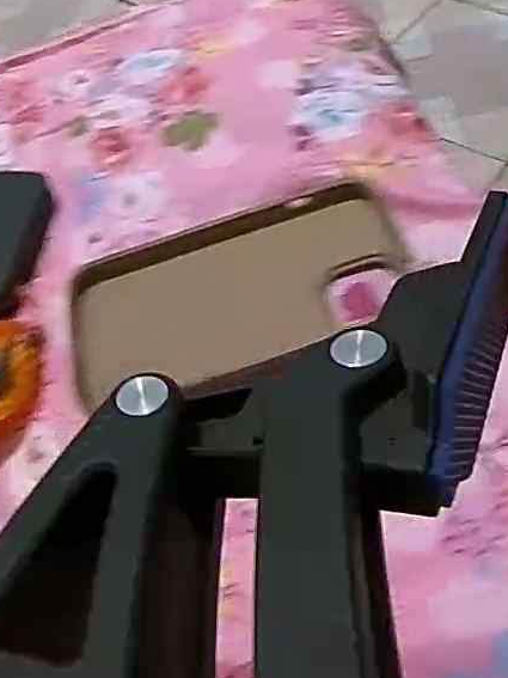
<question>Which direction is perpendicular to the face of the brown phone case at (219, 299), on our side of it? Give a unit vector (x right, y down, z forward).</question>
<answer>[-0.31, -0.50, -0.81]</answer>
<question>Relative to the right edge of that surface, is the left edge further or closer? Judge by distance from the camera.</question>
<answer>further</answer>
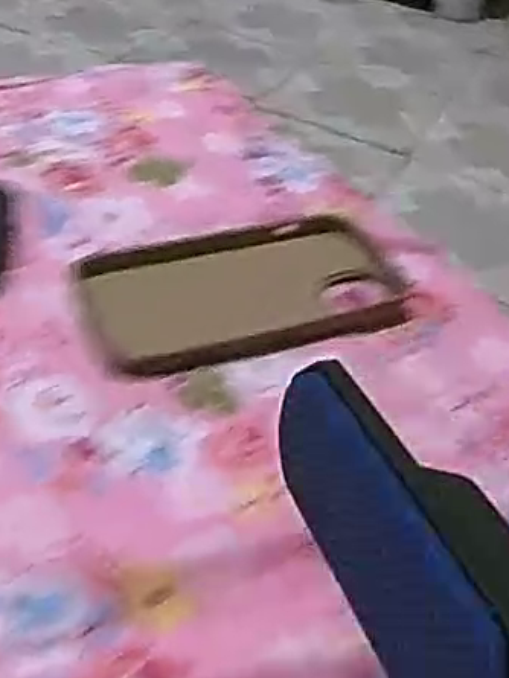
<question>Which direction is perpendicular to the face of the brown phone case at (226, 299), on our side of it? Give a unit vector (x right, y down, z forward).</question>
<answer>[0.15, -0.76, -0.63]</answer>
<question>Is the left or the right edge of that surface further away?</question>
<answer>the right edge</answer>
